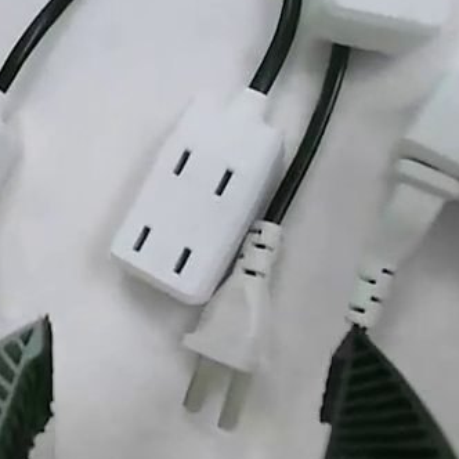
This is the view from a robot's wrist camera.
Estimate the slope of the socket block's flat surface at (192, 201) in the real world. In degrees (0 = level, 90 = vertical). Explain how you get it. Normal (right, down, forward): [-0.05, -0.03, -1.00]
Up: [-0.06, 0.05, -1.00]
Result: 5°
